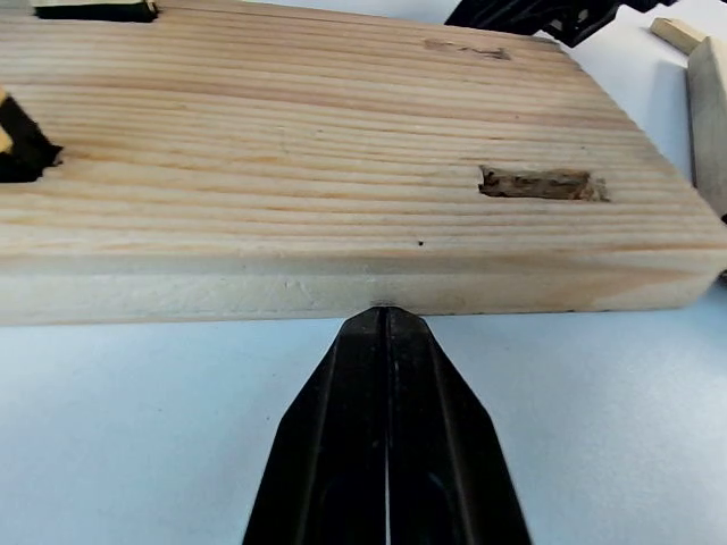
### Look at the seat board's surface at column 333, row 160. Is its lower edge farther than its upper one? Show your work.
Normal (right, down, forward): [0.08, -0.59, -0.81]
Result: no

